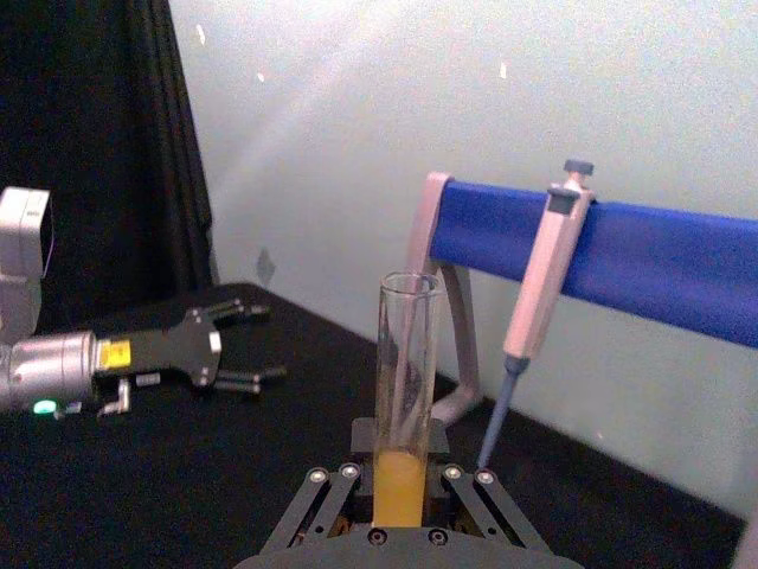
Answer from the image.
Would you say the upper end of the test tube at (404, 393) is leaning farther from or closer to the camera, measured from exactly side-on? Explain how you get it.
Ends: upper (411, 273); lower (397, 528)
Axis, lower to upper (right, down, forward): [0.02, -0.94, -0.35]
Result: Closer

